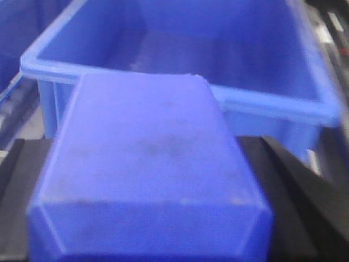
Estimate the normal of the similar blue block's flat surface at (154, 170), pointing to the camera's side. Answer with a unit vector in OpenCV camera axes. [0.06, -0.84, -0.55]
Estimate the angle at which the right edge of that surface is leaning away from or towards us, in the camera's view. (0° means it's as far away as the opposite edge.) away by 3 degrees
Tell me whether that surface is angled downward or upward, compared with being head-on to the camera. up
